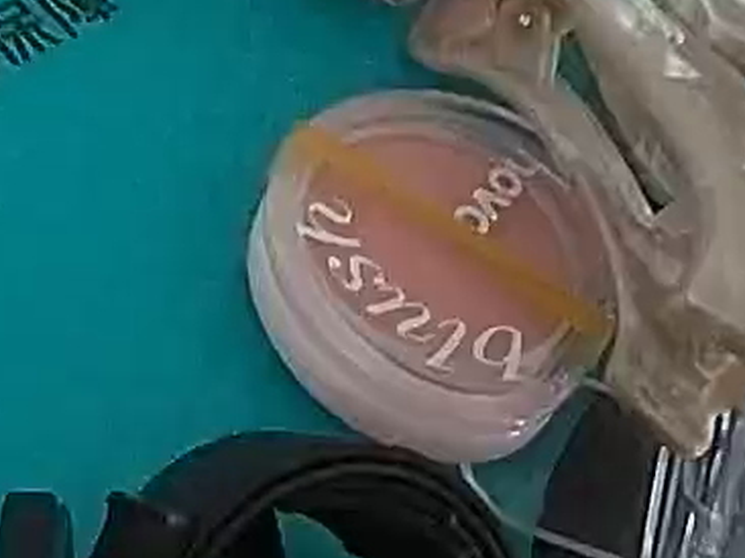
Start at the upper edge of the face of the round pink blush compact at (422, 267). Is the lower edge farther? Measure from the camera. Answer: No
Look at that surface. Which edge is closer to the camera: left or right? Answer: Left
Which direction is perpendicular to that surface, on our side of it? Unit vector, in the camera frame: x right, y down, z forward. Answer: x=0.23, y=-0.51, z=-0.83
